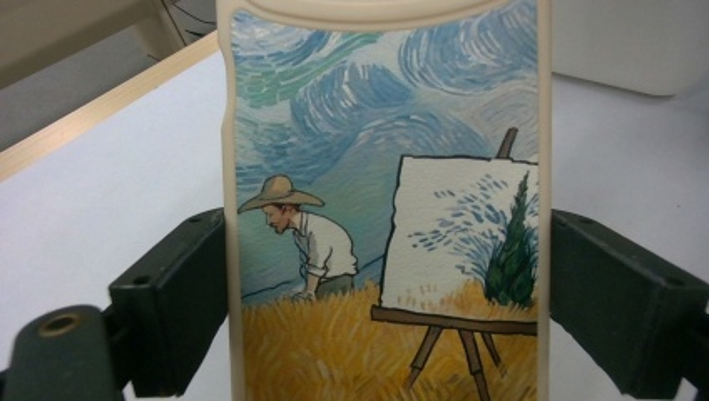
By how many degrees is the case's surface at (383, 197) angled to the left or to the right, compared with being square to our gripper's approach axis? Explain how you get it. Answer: Normal (right, down, forward): (-0.03, 0.02, -1.00)
Fingers: (0.00, -0.30, 0.95)
Result: 2 degrees to the left.
